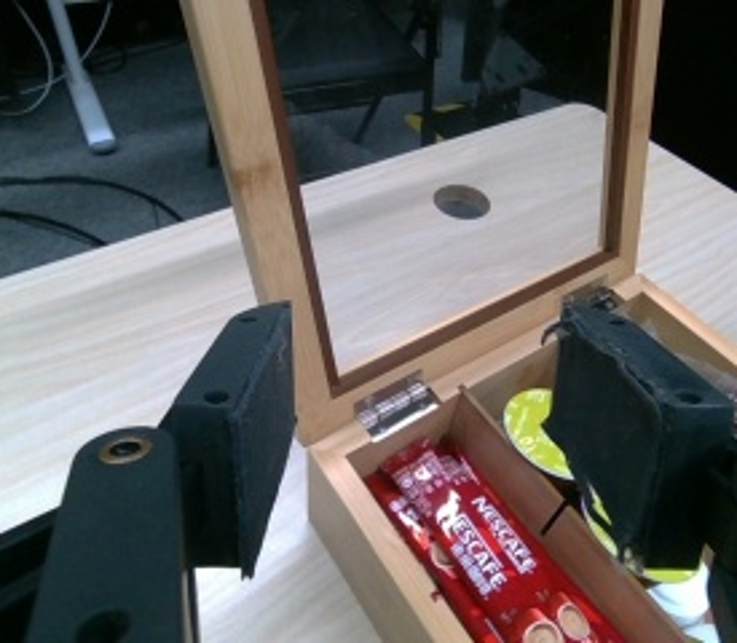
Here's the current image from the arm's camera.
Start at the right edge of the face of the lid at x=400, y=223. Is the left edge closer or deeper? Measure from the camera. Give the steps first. Normal (right, down, forward): x=0.57, y=0.37, z=-0.74
Result: closer
